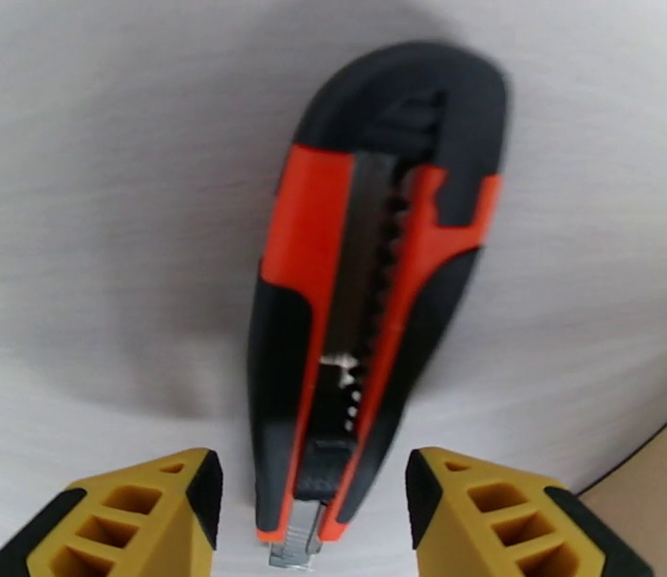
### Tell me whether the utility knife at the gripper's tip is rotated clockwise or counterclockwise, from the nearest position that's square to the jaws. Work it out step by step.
Ends: upper (422,36); lower (278,567)
Axis, lower to upper (right, down, forward): x=0.21, y=-0.90, z=-0.38
Fingers: x=-0.07, y=-0.49, z=0.87
Result: clockwise

